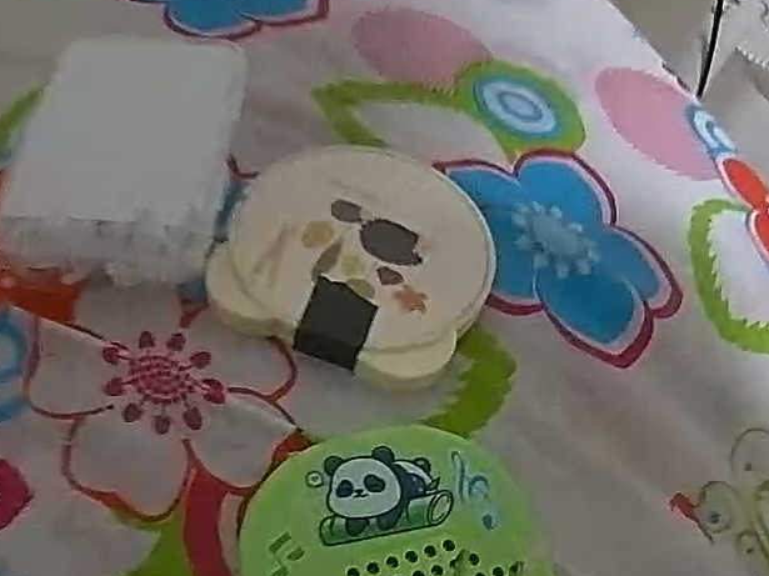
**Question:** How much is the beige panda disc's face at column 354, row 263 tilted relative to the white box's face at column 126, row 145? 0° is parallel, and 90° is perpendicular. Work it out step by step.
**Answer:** Normal (right, down, forward): [0.17, -0.57, -0.80]
Other normal: [0.21, -0.57, -0.80]
Result: 2°

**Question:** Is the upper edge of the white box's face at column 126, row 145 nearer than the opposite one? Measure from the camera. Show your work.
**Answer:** Normal (right, down, forward): [0.21, -0.57, -0.80]
Result: no

